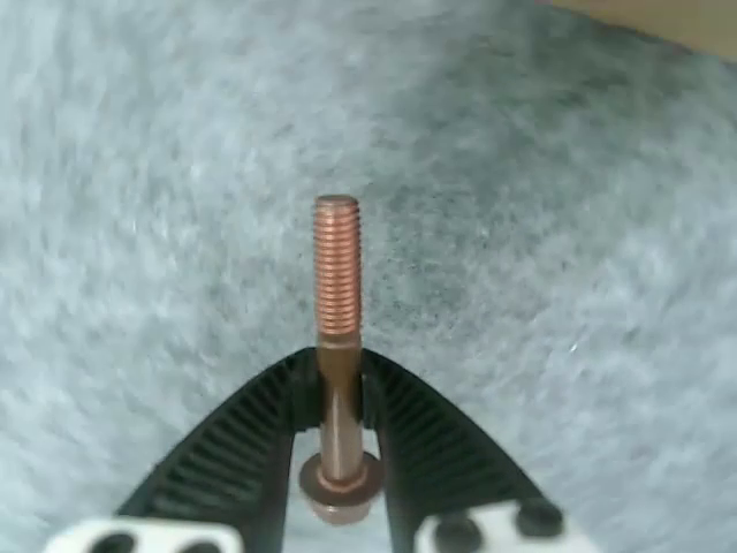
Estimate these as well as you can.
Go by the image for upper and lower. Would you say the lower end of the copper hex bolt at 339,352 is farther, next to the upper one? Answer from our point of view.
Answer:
Yes
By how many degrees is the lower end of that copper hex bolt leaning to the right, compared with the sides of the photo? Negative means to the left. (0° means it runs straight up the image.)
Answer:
1
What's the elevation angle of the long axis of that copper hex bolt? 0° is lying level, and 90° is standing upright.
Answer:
7°
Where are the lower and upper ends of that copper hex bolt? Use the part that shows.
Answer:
344,523 and 335,196
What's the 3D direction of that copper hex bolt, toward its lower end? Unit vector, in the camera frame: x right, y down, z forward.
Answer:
(0.01, 0.96, 0.27)
